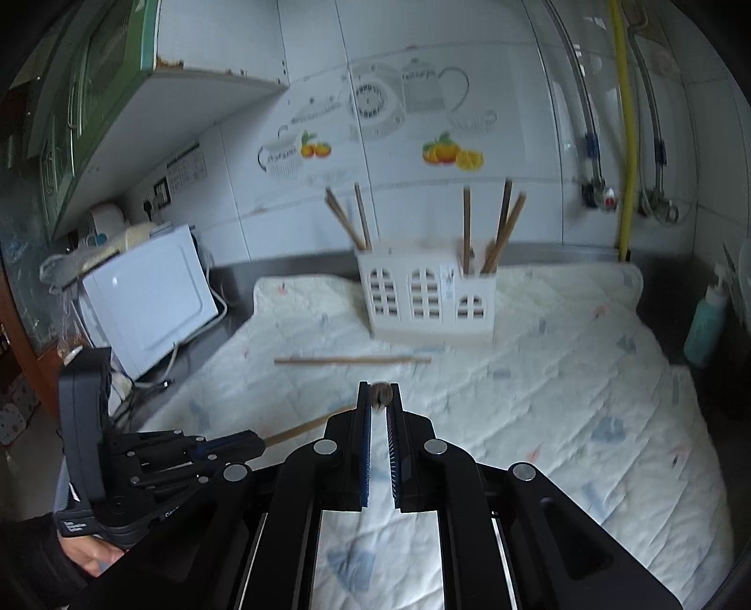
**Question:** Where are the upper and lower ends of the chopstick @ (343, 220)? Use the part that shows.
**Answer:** (323, 190) and (363, 251)

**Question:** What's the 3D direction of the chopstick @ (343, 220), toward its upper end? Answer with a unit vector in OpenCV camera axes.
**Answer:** [-0.48, -0.71, -0.51]

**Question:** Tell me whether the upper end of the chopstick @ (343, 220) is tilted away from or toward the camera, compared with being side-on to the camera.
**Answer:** toward

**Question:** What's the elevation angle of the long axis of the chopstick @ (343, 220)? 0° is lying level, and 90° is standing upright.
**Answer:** 69°

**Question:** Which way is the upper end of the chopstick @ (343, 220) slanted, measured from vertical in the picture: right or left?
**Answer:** left

